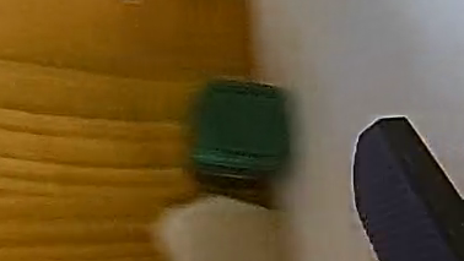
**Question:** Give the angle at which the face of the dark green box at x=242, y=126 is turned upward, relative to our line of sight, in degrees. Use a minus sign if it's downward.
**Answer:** 21

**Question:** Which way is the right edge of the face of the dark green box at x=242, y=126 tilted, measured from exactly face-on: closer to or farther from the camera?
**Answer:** farther

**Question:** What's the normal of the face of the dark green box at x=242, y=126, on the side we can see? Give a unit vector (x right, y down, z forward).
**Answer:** [0.31, -0.34, -0.89]

